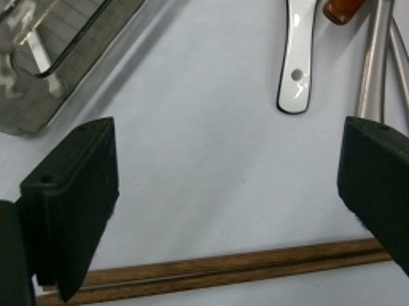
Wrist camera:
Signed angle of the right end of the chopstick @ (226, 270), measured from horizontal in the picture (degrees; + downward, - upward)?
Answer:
-7
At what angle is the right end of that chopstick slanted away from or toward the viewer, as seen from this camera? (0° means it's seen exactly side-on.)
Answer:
toward by 2 degrees
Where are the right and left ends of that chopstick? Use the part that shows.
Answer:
(387, 250) and (68, 289)
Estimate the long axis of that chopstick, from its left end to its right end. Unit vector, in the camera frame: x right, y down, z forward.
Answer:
x=0.99, y=-0.14, z=-0.04
